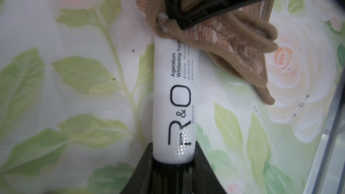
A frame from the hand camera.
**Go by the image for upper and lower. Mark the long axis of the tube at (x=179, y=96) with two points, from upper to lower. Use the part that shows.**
(x=181, y=36) and (x=176, y=164)

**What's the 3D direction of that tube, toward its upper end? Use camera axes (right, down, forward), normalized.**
[0.05, -0.99, 0.15]

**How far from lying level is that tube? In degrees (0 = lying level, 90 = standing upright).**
5°

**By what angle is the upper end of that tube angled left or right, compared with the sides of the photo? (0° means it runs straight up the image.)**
right by 2°

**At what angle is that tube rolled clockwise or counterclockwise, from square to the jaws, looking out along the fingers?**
clockwise by 4°

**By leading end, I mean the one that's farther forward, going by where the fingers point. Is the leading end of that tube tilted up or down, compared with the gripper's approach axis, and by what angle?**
up by 48°

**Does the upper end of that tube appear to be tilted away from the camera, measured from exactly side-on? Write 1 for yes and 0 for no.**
1

